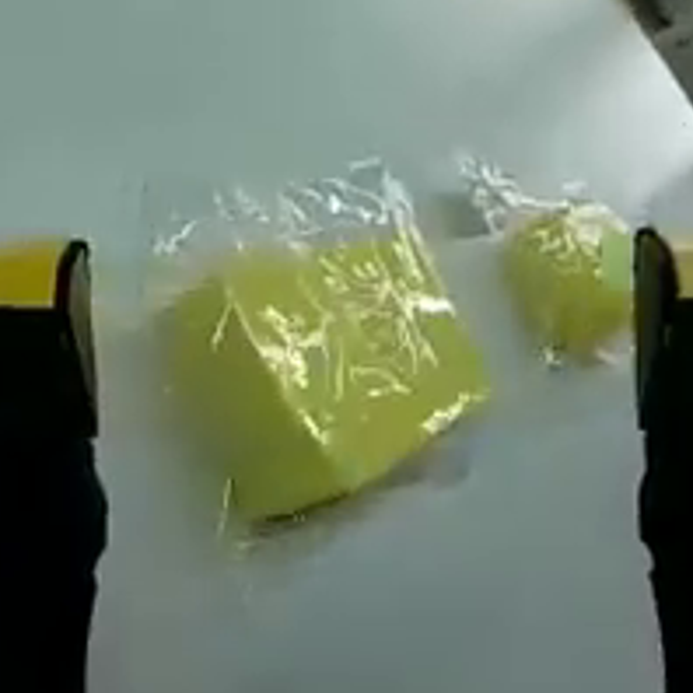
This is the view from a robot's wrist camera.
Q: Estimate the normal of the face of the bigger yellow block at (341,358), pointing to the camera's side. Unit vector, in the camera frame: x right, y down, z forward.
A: (0.63, -0.36, -0.69)
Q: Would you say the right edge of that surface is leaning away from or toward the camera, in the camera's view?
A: away
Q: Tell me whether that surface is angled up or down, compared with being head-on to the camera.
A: up
